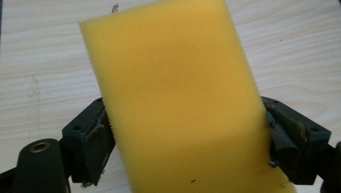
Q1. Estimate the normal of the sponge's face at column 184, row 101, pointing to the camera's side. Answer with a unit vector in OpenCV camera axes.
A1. (0.07, -0.09, -0.99)

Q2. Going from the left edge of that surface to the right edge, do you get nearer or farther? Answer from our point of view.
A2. farther

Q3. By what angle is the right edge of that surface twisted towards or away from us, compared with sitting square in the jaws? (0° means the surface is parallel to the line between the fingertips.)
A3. away by 4°

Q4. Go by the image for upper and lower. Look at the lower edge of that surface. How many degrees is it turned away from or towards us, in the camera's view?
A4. towards by 4°

